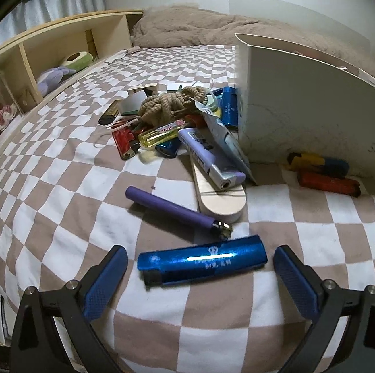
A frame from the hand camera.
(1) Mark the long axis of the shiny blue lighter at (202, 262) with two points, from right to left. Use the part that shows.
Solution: (264, 246) and (138, 271)
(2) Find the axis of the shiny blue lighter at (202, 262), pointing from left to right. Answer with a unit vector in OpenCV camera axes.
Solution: x=0.99, y=-0.15, z=0.09
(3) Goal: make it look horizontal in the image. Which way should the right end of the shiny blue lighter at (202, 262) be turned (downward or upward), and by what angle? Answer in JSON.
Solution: {"turn": "down", "degrees": 11}
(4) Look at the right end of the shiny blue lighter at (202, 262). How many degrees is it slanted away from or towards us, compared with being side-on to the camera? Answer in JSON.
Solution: {"direction": "away", "degrees": 6}
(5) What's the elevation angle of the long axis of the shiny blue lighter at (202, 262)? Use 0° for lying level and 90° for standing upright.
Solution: 2 degrees
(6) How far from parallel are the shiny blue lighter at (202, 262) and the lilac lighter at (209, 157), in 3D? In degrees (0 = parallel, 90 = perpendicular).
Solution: 75 degrees
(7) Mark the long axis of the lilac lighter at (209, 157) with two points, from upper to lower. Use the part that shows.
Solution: (182, 127) and (235, 188)
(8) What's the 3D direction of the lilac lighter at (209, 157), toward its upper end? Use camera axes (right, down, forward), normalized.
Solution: x=-0.42, y=-0.67, z=0.61
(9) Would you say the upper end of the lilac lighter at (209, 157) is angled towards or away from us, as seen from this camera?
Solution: away
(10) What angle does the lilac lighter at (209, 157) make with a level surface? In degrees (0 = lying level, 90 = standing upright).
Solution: 1 degree
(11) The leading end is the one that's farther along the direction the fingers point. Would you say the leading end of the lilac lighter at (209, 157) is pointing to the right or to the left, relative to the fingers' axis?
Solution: left
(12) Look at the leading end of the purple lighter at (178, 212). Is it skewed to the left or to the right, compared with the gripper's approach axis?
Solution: left
